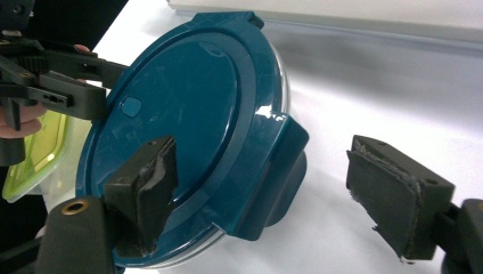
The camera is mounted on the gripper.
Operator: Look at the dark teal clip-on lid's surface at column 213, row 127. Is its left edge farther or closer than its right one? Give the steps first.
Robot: Normal (right, down, forward): x=-0.50, y=-0.38, z=-0.78
Result: farther
